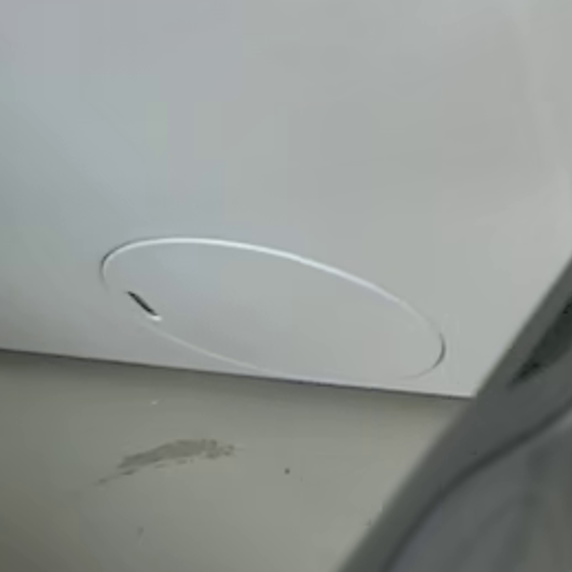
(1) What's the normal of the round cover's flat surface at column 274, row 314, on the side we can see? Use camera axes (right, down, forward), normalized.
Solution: x=-0.30, y=0.86, z=-0.42
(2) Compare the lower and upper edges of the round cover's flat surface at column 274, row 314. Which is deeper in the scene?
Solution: the lower edge
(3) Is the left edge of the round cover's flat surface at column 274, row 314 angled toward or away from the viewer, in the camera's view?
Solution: away from the viewer
